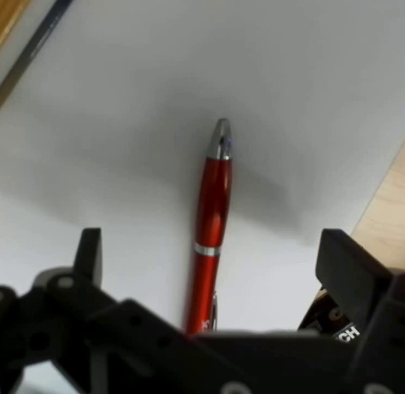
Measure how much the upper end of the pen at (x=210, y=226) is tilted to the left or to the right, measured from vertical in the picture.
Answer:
Right by 7 degrees
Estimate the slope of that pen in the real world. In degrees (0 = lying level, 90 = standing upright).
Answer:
1 degree
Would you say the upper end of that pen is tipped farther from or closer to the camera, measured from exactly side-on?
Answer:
Closer
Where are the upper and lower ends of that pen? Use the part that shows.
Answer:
(x=223, y=118) and (x=197, y=336)
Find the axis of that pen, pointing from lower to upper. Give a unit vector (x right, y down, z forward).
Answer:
(0.10, -0.95, -0.29)
